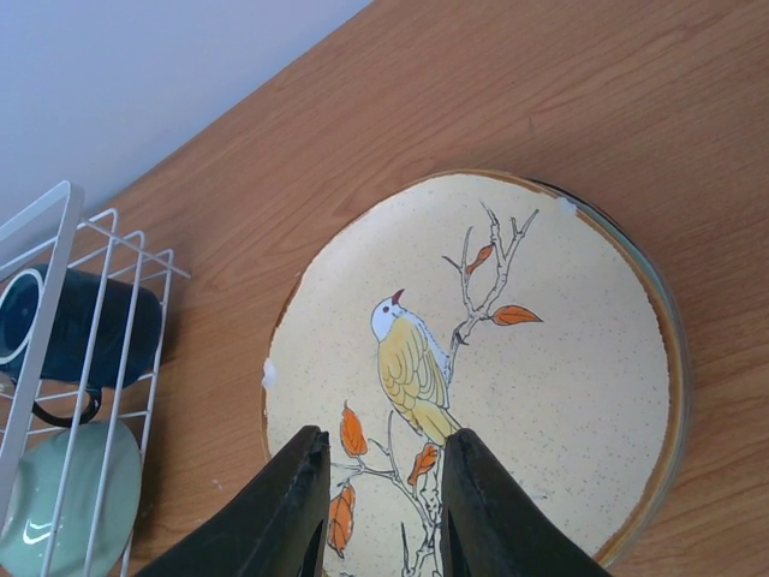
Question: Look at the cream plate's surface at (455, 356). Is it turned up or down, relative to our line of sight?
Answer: Up

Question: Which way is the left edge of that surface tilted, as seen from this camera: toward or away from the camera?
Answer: Away from the camera

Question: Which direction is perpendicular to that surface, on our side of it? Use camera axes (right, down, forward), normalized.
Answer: [-0.56, -0.29, -0.77]

